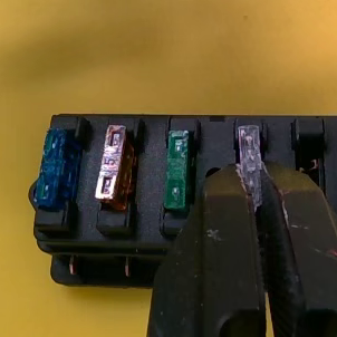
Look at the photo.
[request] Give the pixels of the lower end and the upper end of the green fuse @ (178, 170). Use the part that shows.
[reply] (176, 210) and (180, 130)
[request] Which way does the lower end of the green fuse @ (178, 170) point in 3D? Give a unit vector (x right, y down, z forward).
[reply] (-0.06, 0.94, -0.35)
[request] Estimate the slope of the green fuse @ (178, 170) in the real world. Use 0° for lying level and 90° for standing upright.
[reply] 3°
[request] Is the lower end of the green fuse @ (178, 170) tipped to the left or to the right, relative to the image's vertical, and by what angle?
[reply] left by 3°
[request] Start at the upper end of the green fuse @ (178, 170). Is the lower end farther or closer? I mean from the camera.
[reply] closer
